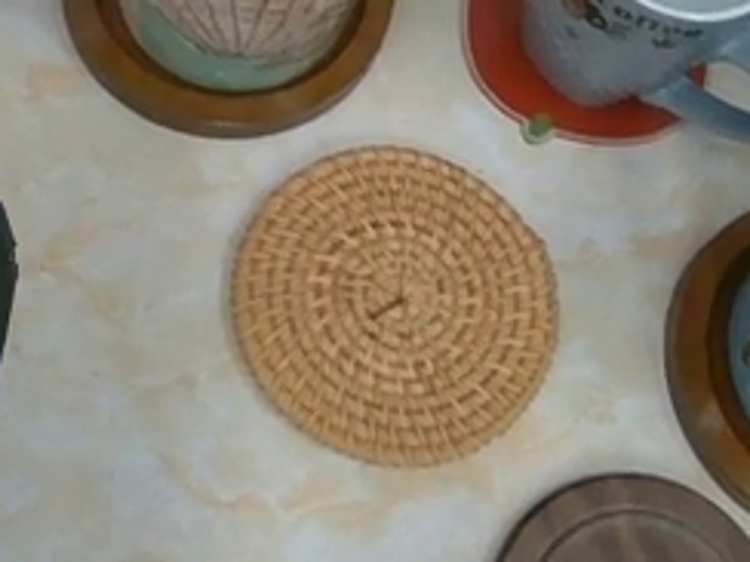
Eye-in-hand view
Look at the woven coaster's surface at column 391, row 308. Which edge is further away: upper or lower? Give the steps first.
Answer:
Normal (right, down, forward): (0.18, -0.28, -0.94)
Result: The upper edge
